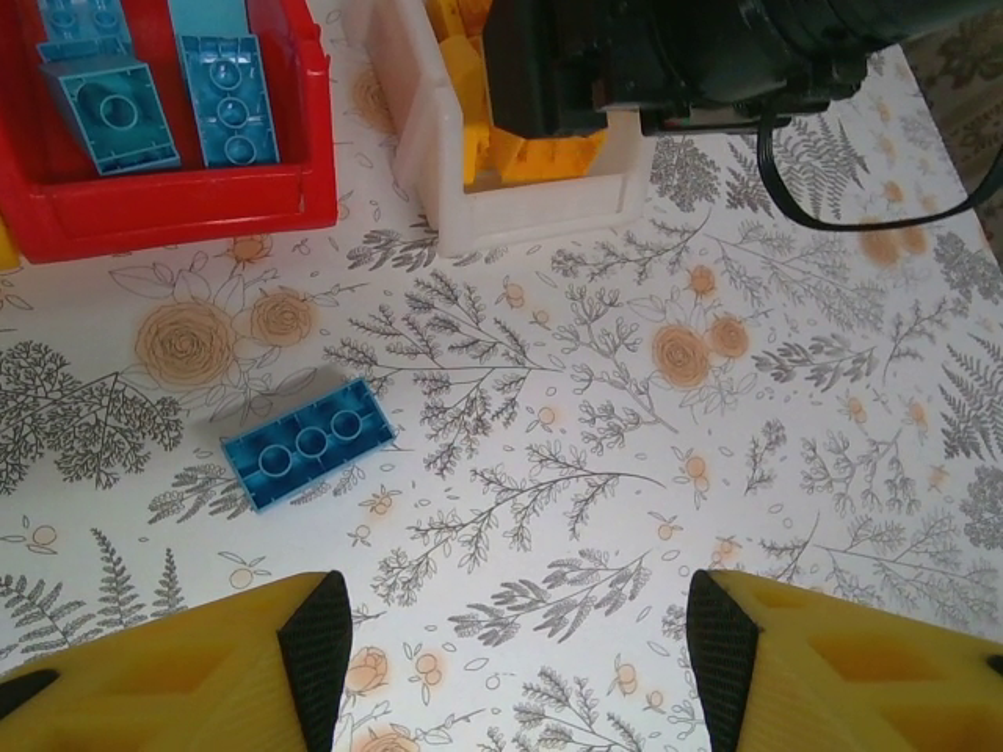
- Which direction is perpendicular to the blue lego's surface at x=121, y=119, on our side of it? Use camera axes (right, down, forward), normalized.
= [0.67, 0.43, -0.60]
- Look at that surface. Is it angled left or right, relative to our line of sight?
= right
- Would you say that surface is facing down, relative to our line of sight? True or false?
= true
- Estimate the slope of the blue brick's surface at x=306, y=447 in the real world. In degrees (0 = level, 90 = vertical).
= 1 degree
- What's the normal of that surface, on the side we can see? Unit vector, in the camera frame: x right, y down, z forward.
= [0.35, -0.25, -0.90]
